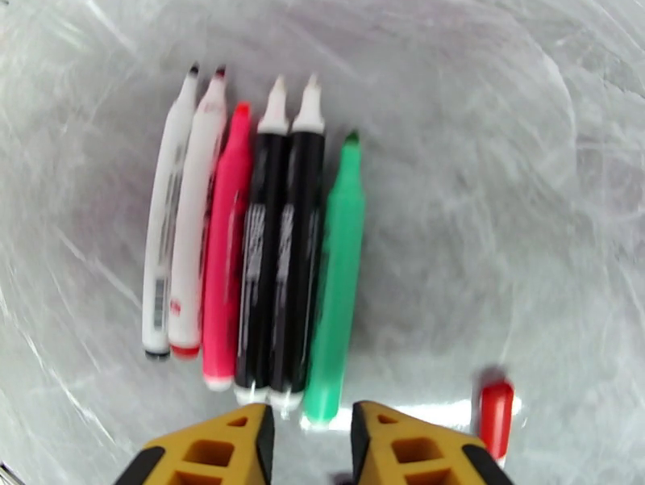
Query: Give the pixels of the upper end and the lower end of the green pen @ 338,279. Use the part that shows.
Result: 353,131 and 319,424
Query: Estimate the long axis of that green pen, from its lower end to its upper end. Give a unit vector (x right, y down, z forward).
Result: [0.11, -0.99, -0.01]
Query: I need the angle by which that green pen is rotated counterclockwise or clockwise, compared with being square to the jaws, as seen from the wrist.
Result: CW by 7°
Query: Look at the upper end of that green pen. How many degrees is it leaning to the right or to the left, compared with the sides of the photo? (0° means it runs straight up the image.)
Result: Right by 7°
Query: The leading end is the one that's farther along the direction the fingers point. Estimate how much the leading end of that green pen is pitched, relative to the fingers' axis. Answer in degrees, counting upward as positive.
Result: 64
